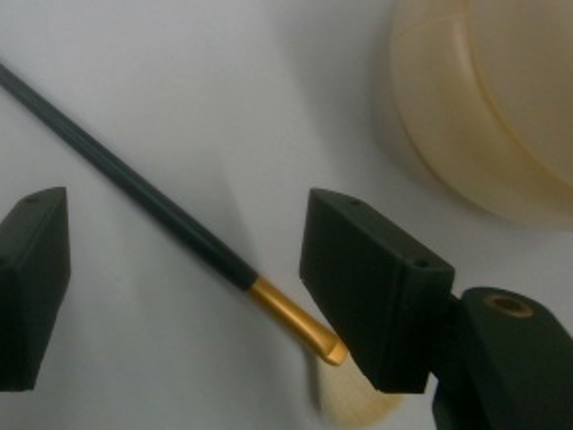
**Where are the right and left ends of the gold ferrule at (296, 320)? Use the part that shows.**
(344, 359) and (252, 284)

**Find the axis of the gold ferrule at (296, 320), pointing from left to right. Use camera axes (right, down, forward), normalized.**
(0.75, 0.62, 0.23)

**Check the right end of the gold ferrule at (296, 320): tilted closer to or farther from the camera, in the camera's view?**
Farther from the camera.

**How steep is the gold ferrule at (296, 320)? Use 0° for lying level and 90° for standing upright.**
2 degrees.

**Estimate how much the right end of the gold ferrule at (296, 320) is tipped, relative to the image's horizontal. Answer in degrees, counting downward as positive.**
39

